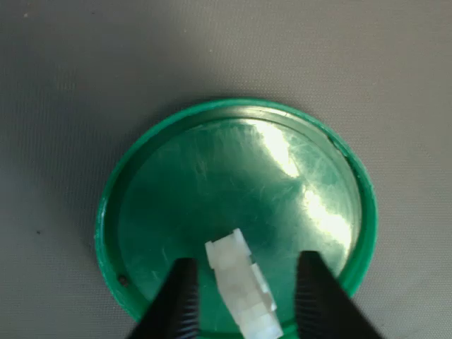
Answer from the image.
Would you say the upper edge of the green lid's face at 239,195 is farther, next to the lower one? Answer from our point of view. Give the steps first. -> Normal (right, down, forward): x=0.08, y=0.33, z=-0.94
Result: Nope.
